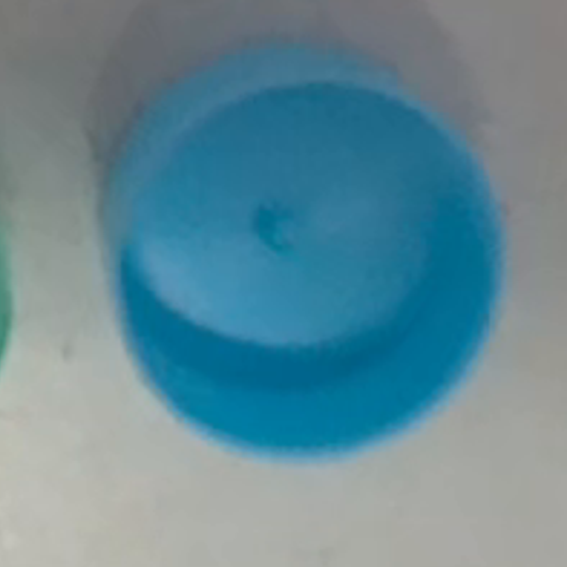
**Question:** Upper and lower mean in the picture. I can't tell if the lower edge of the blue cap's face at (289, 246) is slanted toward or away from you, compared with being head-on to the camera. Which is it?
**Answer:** Away

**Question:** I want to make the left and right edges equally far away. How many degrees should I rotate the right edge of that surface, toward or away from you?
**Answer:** Turn it 9° toward me

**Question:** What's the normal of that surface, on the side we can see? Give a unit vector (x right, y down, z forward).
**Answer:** (0.13, 0.48, -0.87)

